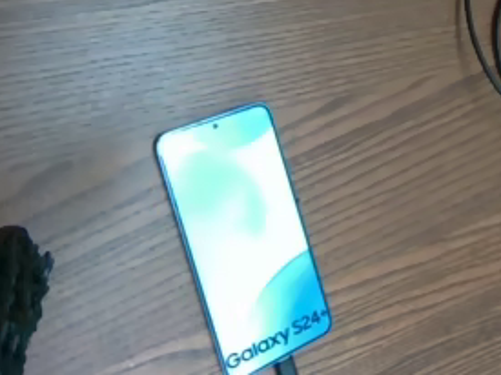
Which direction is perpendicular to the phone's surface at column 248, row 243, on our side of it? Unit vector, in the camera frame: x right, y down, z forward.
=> (0.31, 0.12, -0.94)
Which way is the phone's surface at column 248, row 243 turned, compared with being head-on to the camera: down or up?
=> Down.
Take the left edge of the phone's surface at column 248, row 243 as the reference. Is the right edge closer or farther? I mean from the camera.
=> Farther.
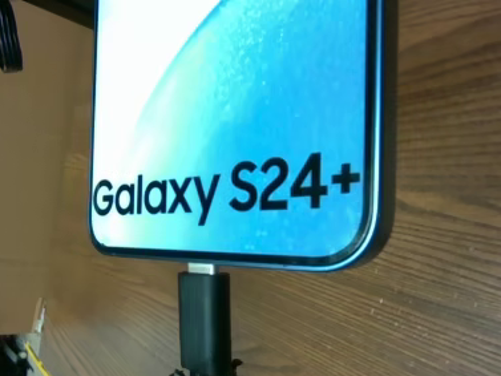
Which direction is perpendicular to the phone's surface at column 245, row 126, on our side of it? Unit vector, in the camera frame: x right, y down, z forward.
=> (-0.55, -0.14, -0.82)
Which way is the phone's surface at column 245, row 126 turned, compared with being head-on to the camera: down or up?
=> Up.
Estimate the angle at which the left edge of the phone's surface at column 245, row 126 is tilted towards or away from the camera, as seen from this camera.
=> Away from the camera by 36 degrees.
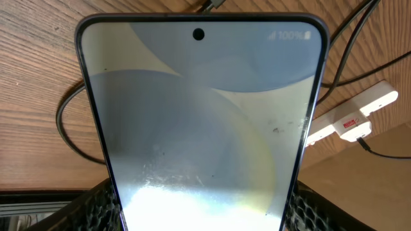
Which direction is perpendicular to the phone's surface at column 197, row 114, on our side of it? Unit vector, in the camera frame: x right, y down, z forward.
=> (-0.06, 0.44, -0.90)
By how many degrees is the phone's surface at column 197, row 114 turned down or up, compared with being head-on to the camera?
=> Down by 26 degrees.
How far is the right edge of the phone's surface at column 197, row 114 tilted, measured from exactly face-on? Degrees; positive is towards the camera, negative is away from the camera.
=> 6
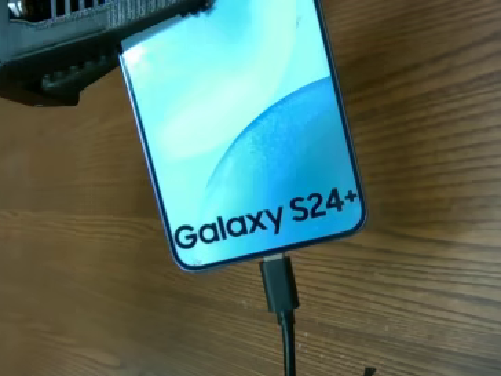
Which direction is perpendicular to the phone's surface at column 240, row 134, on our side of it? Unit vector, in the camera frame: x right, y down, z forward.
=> (-0.10, -0.02, -1.00)
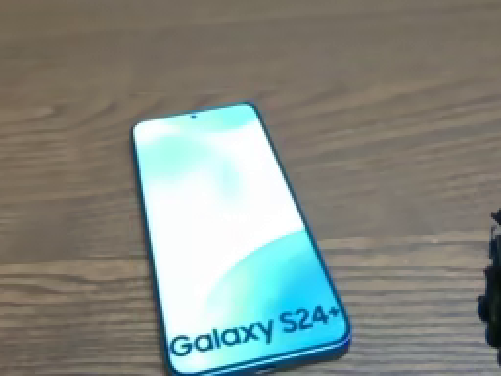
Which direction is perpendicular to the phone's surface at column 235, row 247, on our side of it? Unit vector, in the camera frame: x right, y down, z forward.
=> (-0.04, -0.70, -0.71)
